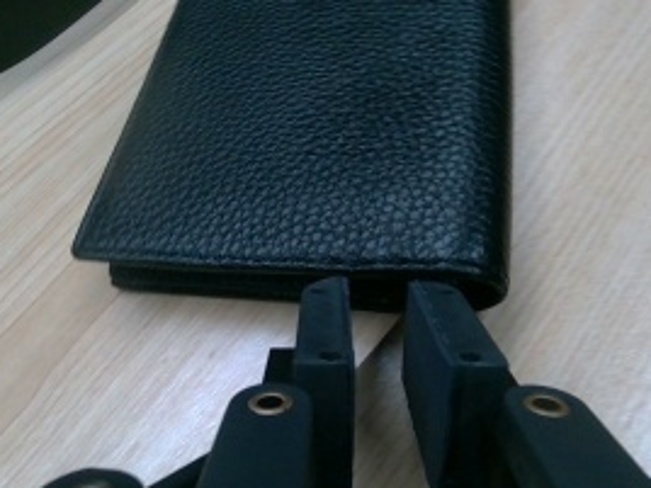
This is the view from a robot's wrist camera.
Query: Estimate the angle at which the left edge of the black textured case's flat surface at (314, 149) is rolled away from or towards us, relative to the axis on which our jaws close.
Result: 12 degrees away
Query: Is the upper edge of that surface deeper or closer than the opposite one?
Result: Deeper
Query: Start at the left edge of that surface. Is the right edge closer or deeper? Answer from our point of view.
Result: Closer
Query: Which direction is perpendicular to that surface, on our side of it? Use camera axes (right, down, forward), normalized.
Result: (-0.20, -0.51, -0.84)
